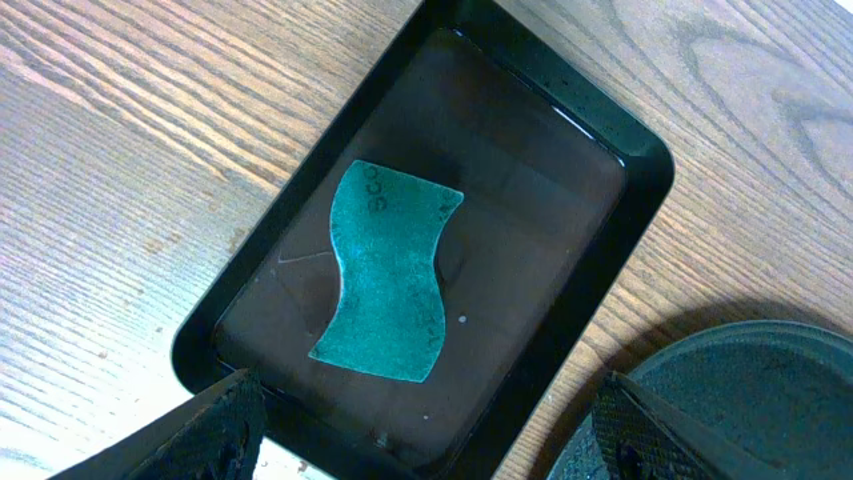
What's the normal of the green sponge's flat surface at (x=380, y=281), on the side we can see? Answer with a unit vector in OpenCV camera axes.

[0.16, 0.01, -0.99]

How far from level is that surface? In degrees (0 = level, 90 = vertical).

2°

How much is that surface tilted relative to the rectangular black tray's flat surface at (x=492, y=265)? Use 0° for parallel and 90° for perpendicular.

2°

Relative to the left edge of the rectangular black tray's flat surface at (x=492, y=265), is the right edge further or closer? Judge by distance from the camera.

further

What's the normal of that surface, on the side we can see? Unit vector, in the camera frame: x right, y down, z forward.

[0.17, -0.02, -0.99]

